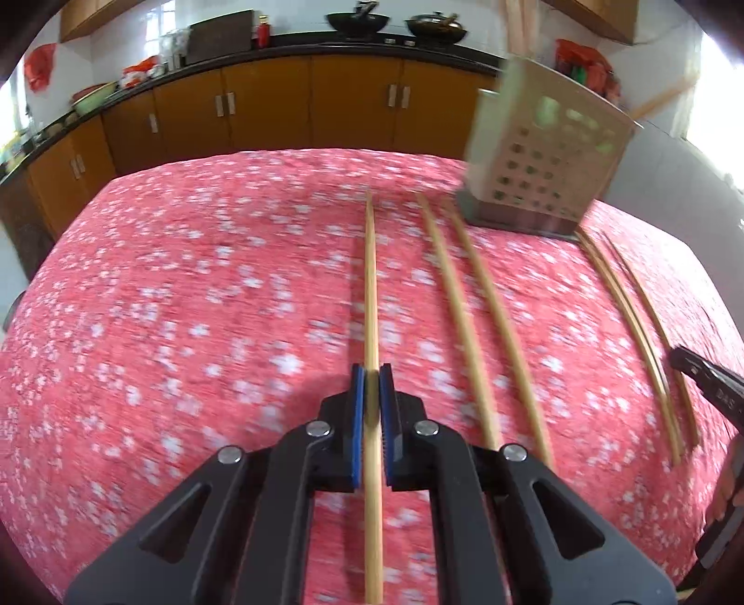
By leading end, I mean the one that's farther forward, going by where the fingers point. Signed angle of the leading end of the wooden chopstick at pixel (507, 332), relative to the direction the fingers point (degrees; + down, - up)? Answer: -36
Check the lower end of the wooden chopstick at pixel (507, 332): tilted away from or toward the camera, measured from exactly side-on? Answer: toward the camera
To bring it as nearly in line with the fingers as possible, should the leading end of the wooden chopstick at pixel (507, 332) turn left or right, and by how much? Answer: turn it right by 7°
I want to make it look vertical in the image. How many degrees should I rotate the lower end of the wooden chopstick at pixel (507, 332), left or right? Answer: turn it left by 21°
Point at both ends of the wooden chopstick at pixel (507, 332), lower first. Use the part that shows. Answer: (549, 469) and (445, 200)
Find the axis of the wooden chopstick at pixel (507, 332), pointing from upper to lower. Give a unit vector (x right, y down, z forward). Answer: (0.10, 0.78, -0.62)
